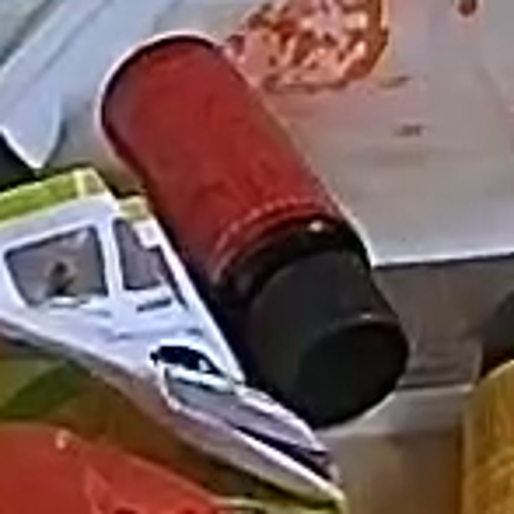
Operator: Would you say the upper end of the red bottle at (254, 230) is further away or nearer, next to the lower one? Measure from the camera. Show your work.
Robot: Ends: upper (138, 49); lower (369, 411)
Axis, lower to upper (right, down, forward): x=-0.40, y=-0.63, z=0.66
Result: Further away.
